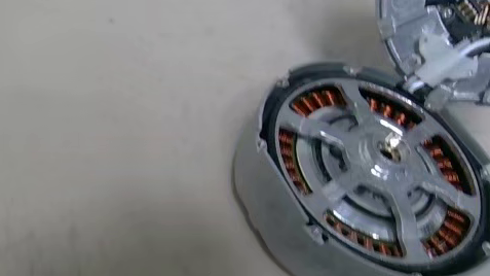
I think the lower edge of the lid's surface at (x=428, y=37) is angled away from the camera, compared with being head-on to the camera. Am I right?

no

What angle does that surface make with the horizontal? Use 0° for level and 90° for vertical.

49 degrees

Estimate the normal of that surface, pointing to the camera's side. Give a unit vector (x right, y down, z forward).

(-0.27, -0.16, -0.95)

